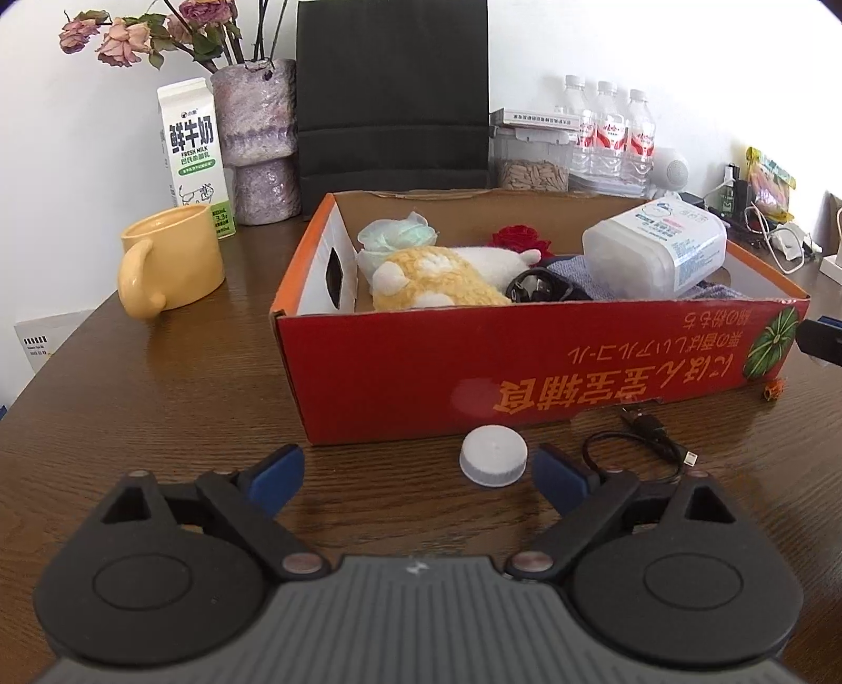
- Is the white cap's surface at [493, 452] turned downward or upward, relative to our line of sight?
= Up
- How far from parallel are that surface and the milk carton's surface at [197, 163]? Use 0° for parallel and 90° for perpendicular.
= 84°
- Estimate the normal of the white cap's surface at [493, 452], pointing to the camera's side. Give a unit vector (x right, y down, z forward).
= x=0.01, y=-0.78, z=-0.62
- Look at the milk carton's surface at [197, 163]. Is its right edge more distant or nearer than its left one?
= More distant
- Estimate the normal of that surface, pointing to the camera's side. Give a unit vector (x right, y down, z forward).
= x=0.66, y=0.40, z=-0.64
